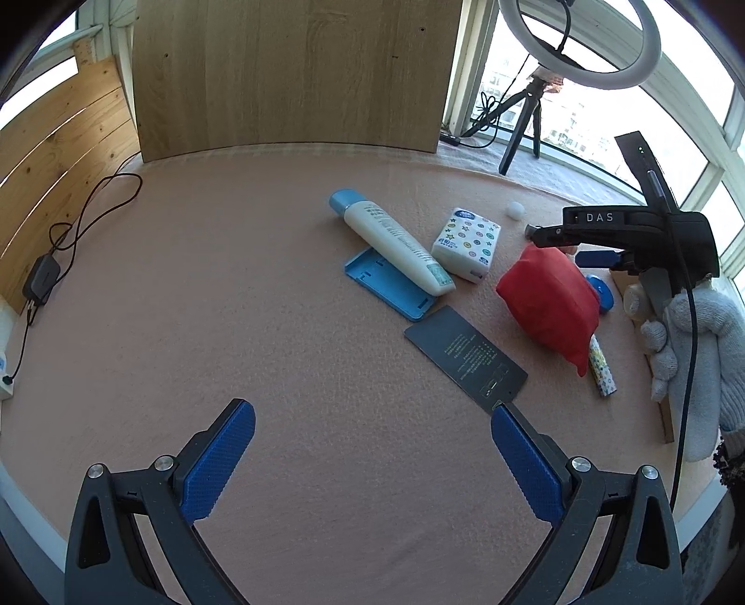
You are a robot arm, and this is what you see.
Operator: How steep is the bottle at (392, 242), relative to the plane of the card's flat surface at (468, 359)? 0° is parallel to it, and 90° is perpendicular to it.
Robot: 1°
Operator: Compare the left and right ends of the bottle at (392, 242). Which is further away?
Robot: the left end
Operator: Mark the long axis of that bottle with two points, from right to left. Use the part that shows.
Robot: (448, 295) and (334, 192)
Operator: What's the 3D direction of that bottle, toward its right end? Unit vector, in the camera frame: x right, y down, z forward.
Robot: [0.62, 0.68, -0.38]
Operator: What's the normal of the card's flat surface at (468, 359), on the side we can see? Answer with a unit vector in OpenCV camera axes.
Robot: [0.08, -0.56, -0.83]
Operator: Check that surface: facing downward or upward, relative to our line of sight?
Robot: up
